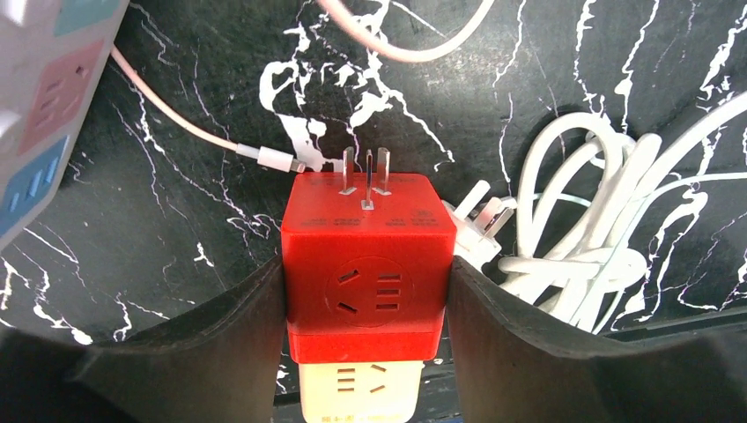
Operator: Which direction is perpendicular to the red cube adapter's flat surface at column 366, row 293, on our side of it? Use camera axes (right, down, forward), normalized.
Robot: [0.08, 0.44, -0.90]
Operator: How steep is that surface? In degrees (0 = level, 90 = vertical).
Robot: 7 degrees
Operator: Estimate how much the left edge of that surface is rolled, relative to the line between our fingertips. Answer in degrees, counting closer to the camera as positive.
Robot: 4
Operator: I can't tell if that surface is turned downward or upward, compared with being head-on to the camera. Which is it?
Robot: down
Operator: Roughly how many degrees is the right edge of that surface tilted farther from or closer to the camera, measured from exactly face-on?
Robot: 5 degrees farther
